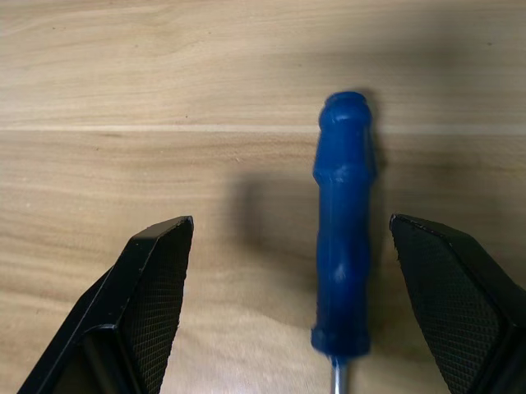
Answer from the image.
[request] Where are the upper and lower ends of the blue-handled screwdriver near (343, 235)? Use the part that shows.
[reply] (345, 91) and (339, 392)
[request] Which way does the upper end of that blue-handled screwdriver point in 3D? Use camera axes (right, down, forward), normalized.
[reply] x=0.07, y=-0.98, z=0.19
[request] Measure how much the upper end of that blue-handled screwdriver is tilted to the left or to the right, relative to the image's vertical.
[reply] right by 1°
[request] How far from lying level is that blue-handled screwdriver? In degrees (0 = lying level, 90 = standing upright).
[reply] 4°
